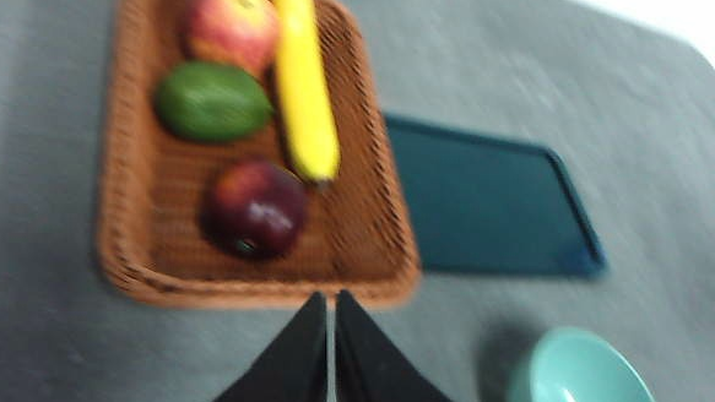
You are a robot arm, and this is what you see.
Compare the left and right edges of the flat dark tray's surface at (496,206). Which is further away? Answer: Right.
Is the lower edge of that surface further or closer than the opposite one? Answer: Closer.
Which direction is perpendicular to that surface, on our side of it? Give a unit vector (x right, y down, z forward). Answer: [0.48, -0.51, -0.72]
